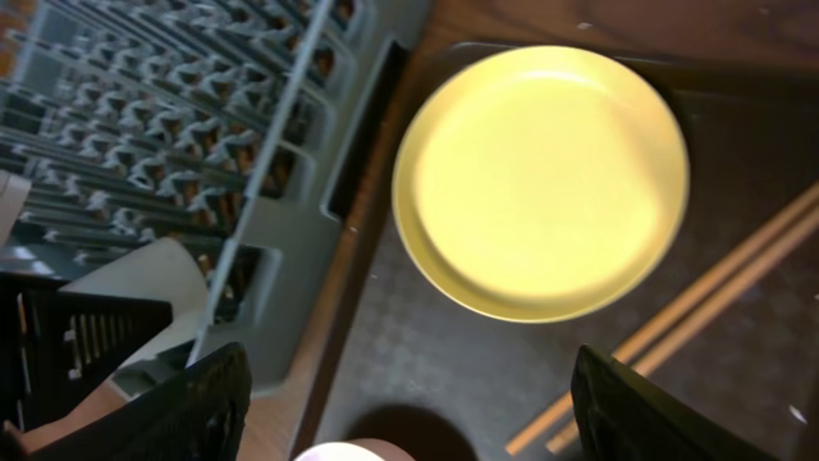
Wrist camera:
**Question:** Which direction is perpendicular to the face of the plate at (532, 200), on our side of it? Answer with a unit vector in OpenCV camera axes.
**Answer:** (-0.40, -0.14, -0.91)

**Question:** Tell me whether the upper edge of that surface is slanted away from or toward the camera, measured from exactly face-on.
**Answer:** Away

